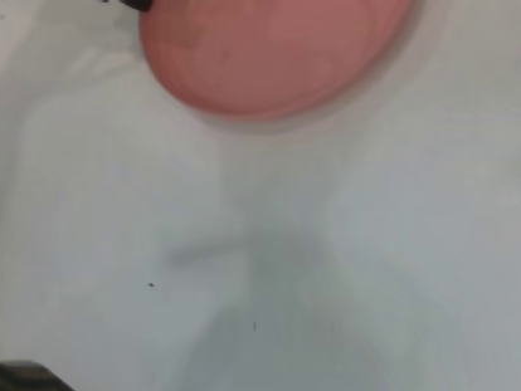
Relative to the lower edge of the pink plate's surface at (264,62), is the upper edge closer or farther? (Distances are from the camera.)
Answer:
Farther.
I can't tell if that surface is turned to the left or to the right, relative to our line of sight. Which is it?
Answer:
Left.
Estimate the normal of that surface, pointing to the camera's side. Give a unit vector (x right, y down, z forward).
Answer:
(-0.37, -0.41, -0.83)
